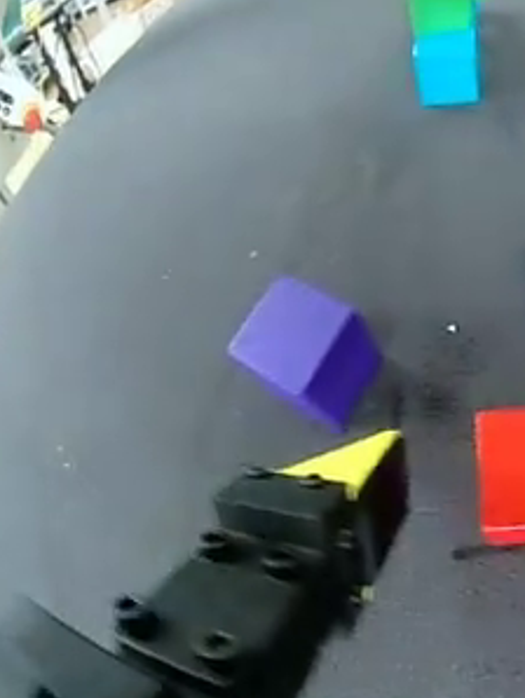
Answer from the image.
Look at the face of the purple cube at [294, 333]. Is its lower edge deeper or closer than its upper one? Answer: Closer.
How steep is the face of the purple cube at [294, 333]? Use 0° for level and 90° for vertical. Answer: 2 degrees.
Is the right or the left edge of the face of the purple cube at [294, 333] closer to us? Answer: The right edge.
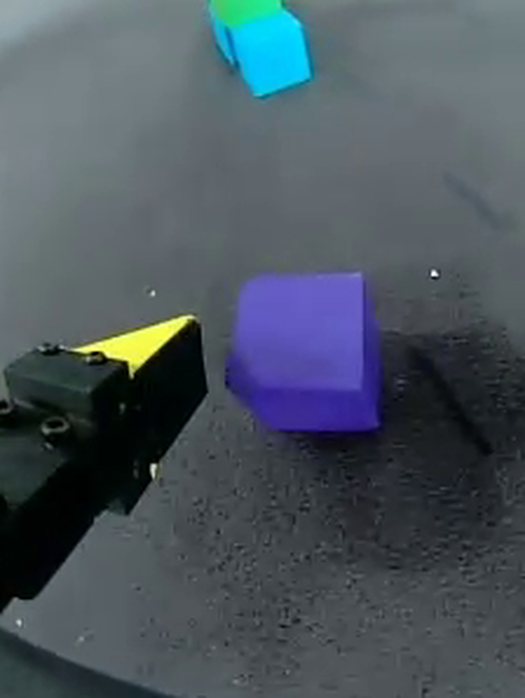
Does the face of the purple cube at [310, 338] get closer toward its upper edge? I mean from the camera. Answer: No.
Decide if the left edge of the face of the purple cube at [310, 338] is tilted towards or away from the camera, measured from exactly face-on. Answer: Away from the camera.
